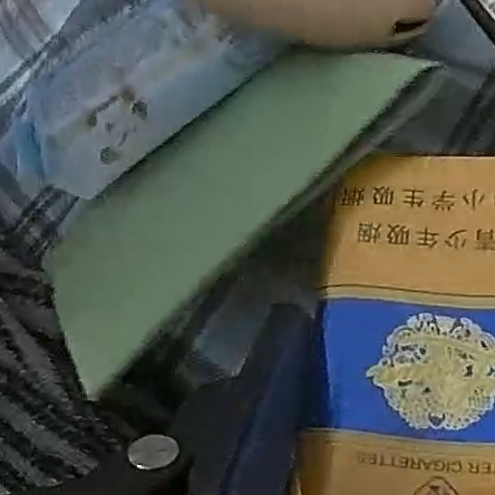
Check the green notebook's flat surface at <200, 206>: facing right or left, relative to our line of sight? left
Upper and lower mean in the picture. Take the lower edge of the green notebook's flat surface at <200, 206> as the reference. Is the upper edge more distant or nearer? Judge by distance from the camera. more distant
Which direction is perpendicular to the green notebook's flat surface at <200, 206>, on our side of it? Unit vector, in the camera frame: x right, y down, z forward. (-0.55, -0.59, -0.59)
